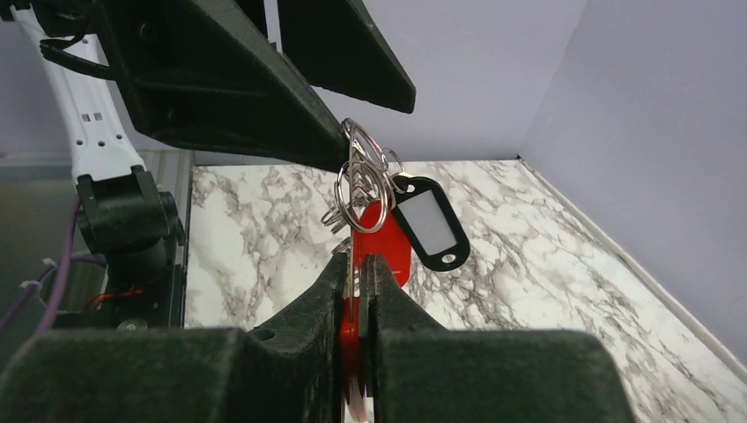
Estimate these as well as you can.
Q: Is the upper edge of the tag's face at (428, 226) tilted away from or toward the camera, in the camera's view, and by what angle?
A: Toward by 10 deg.
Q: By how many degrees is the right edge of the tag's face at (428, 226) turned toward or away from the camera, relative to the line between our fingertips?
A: Away by 16 deg.
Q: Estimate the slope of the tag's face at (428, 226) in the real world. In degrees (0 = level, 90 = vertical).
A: 57 deg.
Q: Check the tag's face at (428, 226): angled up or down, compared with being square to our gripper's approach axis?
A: Up.
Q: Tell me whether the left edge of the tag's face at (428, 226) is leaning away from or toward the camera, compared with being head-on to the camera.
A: Toward.
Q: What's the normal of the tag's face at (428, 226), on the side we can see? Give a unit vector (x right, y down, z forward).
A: x=0.27, y=0.12, z=-0.95
